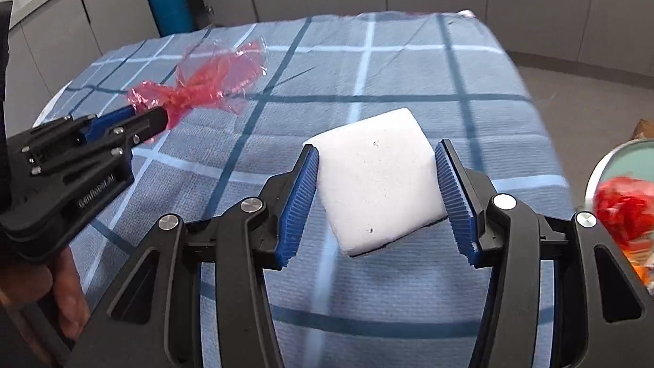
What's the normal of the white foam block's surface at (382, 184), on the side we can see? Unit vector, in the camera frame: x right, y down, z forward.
[-0.19, -0.32, -0.93]
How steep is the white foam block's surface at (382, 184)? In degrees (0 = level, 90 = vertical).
16°
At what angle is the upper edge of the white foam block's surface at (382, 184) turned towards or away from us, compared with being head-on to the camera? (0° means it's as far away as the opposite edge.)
18° away
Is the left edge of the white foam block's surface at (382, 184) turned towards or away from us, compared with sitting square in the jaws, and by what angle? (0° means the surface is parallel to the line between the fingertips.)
3° away
